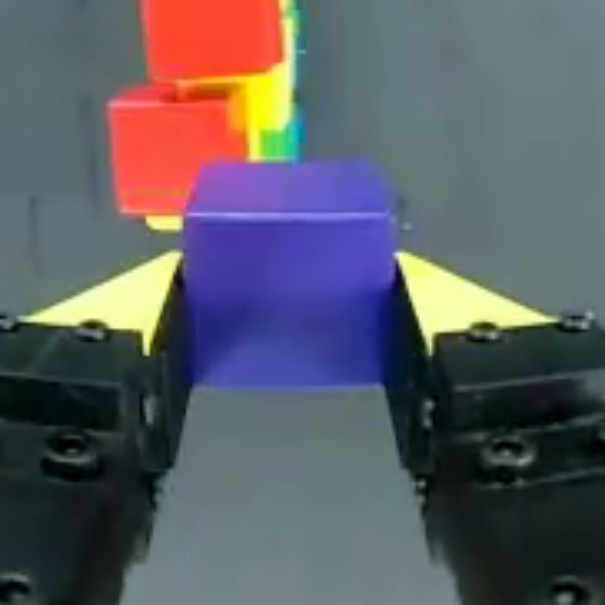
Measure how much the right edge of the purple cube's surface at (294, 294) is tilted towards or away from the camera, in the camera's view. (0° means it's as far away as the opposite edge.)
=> 0 deg
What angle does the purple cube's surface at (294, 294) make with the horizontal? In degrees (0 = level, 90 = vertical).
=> 9 deg
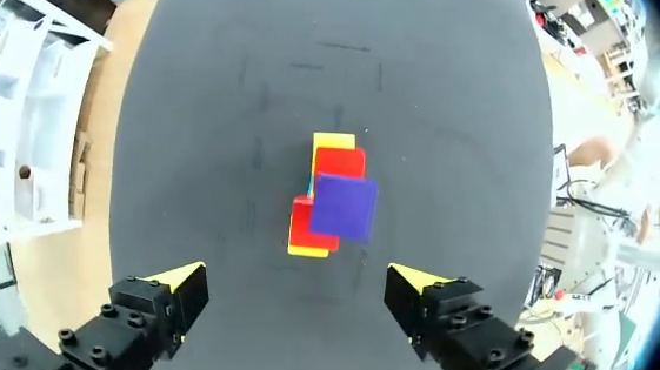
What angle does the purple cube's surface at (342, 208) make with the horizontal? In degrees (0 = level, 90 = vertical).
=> 8 deg
